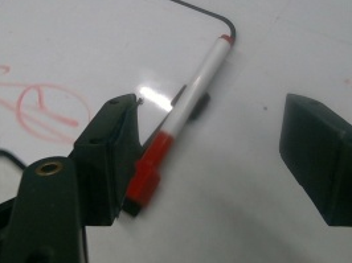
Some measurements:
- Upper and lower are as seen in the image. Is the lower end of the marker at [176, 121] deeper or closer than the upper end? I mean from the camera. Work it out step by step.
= Ends: lower [123, 210]; upper [227, 35]
Axis, upper to lower (right, down, forward): [-0.47, 0.80, -0.38]
Result: closer
